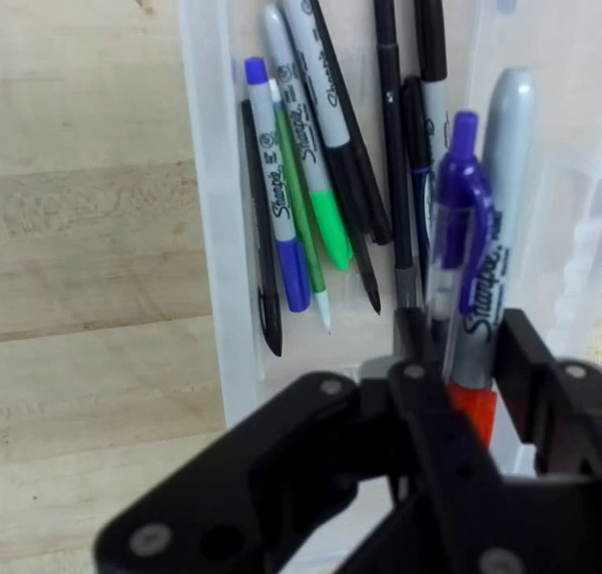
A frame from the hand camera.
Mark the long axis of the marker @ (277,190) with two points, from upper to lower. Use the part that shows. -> (252,57) and (301,311)
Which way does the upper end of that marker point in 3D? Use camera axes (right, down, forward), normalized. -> (-0.16, -0.83, -0.53)
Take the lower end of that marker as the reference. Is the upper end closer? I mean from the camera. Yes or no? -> Yes.
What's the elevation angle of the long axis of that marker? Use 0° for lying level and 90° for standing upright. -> 0 degrees.
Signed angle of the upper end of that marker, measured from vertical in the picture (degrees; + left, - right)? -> 11
